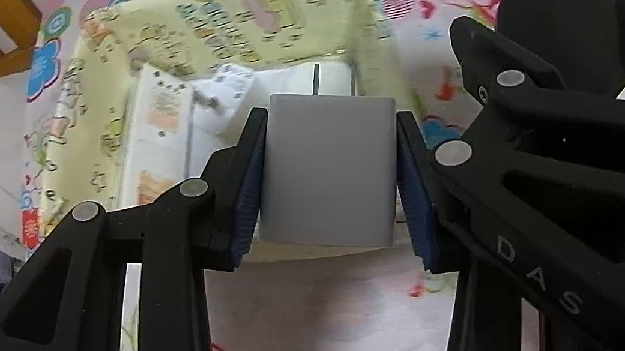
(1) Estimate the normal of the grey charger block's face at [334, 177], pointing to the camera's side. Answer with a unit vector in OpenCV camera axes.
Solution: [-0.14, -0.03, -0.99]
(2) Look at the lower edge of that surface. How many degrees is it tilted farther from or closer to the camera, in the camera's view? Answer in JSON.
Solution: {"direction": "closer", "degrees": 1}
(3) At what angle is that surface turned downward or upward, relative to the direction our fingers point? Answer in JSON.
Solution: {"direction": "up", "degrees": 41}
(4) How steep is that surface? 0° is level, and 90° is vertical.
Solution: 15 deg
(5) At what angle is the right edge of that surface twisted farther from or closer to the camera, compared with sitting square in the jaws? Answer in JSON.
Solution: {"direction": "closer", "degrees": 7}
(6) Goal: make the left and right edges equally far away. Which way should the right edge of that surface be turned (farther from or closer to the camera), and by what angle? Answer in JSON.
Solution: {"turn": "farther", "degrees": 5}
